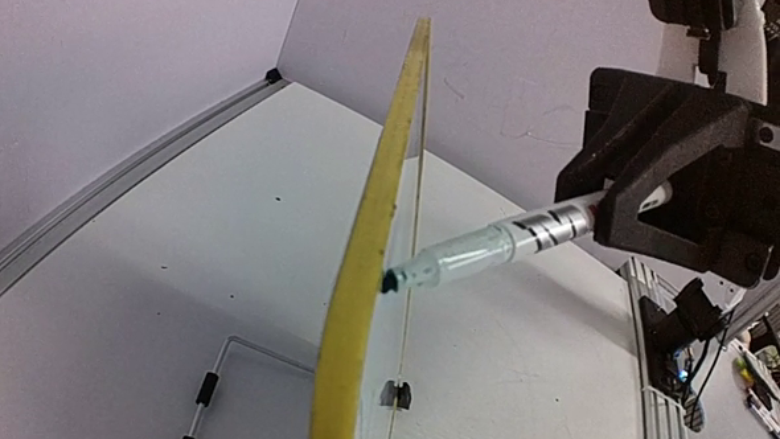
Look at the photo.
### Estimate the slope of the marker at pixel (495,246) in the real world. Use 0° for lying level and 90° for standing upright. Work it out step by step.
Ends: left (379,286); right (610,205)
Axis, right to left (right, down, forward): x=-0.86, y=0.24, z=-0.45
Up: x=0.40, y=-0.70, z=-0.59
Result: 14°

